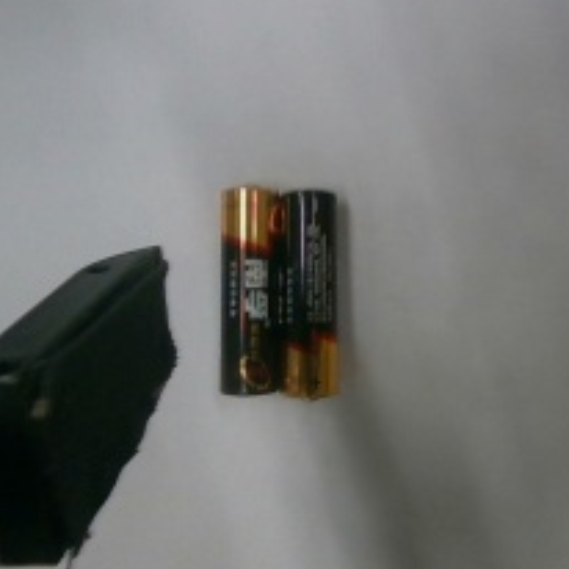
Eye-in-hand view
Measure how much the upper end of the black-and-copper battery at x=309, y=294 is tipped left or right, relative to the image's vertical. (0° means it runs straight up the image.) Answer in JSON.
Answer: {"direction": "left", "degrees": 1}
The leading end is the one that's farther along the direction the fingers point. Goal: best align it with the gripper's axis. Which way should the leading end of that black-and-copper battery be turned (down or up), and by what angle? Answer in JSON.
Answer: {"turn": "down", "degrees": 68}
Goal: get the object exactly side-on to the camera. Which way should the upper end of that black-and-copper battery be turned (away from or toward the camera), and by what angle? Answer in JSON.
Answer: {"turn": "none", "degrees": 0}
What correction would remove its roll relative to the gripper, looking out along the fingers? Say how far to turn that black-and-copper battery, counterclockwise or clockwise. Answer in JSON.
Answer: {"turn": "clockwise", "degrees": 2}
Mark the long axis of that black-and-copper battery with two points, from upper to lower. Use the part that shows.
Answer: x=307, y=191 and x=311, y=399
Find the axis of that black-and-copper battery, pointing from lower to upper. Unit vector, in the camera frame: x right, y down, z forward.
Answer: x=-0.02, y=-1.00, z=0.02
